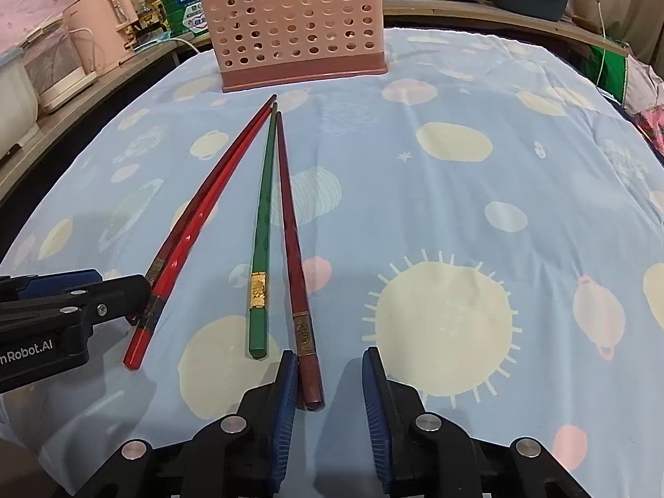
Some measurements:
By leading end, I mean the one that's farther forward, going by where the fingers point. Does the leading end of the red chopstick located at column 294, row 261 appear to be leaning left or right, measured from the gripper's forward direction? left
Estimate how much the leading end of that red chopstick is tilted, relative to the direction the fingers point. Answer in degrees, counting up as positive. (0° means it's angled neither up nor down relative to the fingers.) 37
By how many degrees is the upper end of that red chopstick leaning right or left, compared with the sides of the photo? 7 degrees left
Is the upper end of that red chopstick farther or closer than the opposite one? farther
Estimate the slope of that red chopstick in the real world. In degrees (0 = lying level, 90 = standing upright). 2 degrees
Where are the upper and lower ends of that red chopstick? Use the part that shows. column 278, row 112 and column 315, row 410
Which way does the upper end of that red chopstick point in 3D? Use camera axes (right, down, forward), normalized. x=-0.16, y=-0.72, z=0.68
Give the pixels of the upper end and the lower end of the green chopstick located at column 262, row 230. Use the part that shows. column 276, row 102 and column 256, row 359
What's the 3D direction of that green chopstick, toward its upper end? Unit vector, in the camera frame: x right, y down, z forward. x=-0.09, y=-0.74, z=0.67
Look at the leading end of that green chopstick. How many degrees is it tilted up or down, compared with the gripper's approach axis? 38 degrees up
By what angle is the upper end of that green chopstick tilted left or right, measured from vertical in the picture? 4 degrees right
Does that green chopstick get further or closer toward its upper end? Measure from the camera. further
